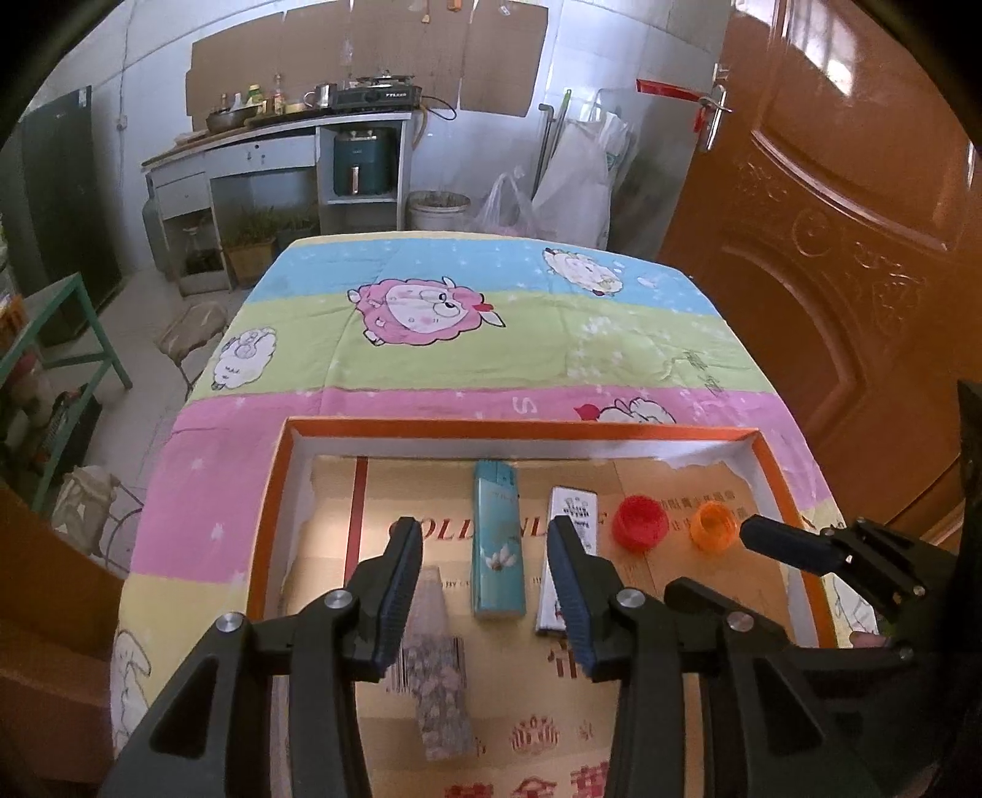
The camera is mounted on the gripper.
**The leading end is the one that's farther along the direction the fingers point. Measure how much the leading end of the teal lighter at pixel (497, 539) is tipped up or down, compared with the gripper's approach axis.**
33° up

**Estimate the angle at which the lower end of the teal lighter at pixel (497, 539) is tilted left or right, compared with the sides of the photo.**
1° right

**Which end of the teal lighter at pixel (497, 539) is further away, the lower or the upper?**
Upper

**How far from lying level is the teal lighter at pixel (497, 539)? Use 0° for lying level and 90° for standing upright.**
1°

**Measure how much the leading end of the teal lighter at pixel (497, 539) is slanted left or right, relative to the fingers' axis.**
0°

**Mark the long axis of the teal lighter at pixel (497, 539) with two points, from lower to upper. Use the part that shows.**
(498, 618) and (496, 460)

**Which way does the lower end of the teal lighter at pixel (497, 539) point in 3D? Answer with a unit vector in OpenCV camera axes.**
x=0.00, y=0.70, z=-0.72

